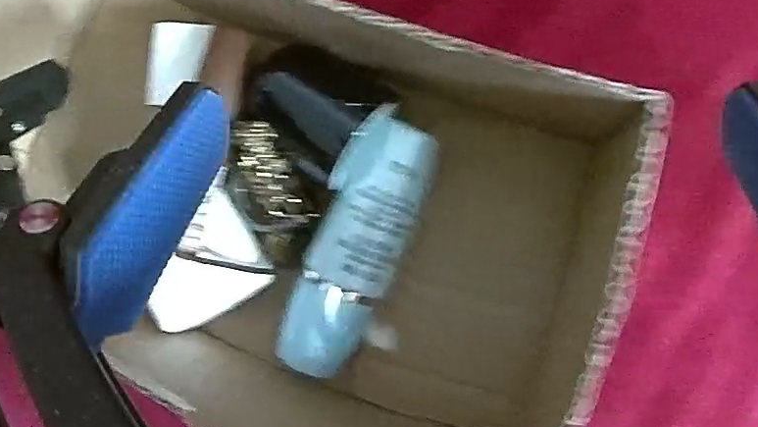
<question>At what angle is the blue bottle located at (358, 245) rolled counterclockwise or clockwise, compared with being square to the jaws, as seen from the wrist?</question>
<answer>26 deg CW</answer>
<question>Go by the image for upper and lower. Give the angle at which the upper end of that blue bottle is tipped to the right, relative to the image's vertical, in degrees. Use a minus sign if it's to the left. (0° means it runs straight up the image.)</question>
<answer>22</answer>
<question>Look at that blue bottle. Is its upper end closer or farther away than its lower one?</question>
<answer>closer</answer>
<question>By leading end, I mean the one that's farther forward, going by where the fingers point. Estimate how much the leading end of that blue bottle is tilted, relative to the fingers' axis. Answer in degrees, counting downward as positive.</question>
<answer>-47</answer>
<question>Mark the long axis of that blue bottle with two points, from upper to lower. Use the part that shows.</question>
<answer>(412, 112) and (303, 376)</answer>
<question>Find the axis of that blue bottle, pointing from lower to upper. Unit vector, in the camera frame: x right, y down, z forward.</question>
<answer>[0.38, -0.92, -0.08]</answer>
